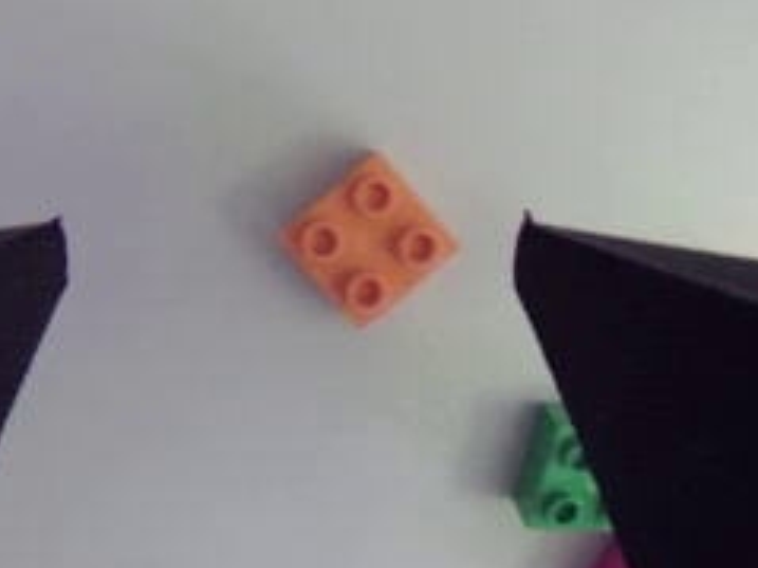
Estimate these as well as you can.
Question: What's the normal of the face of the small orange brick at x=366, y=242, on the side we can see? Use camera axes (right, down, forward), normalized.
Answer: [0.04, 0.18, -0.98]

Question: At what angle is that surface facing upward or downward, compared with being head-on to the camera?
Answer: down by 7°

